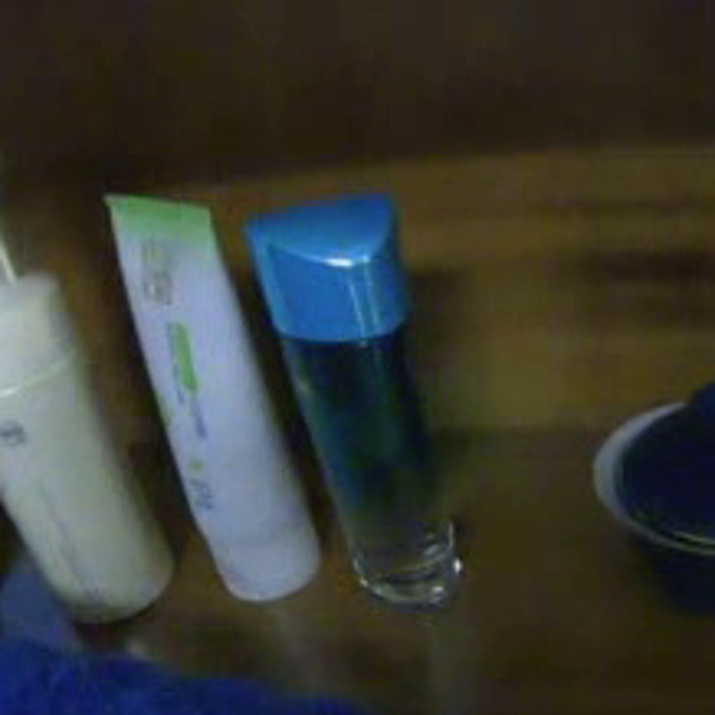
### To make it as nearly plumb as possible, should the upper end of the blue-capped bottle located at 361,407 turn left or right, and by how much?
Turn it 1° left.

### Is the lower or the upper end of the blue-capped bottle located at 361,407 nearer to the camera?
The upper end.

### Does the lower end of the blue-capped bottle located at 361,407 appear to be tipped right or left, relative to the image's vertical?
Right.

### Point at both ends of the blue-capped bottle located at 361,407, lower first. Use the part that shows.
418,610 and 312,203

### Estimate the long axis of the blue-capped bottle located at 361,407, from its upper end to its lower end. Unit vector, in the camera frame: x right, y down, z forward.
x=0.20, y=0.86, z=0.46

